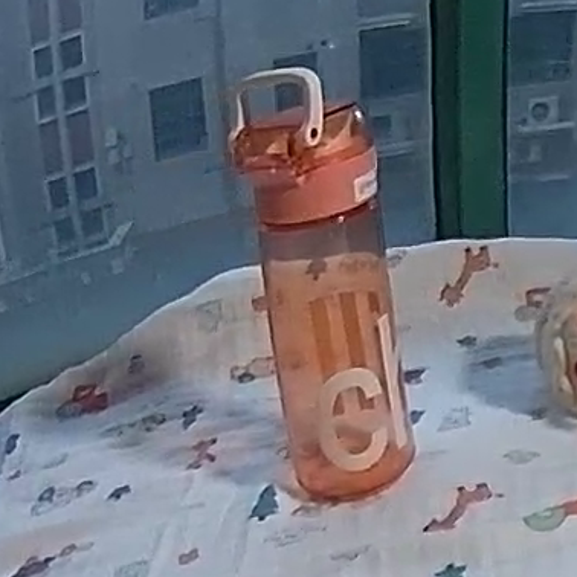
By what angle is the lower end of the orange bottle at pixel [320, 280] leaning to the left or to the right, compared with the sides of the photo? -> 9° to the right
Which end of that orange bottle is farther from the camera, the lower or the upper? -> The lower end
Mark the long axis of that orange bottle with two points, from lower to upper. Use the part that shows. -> [361, 496] and [296, 62]
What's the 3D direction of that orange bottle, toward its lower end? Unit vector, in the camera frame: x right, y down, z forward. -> x=0.21, y=0.93, z=0.29
